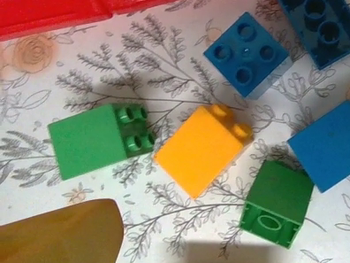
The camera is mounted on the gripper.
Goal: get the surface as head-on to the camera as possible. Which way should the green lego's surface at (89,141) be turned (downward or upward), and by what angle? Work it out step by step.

Normal (right, down, forward): x=-0.36, y=0.05, z=-0.93
Result: Turn it 4° up

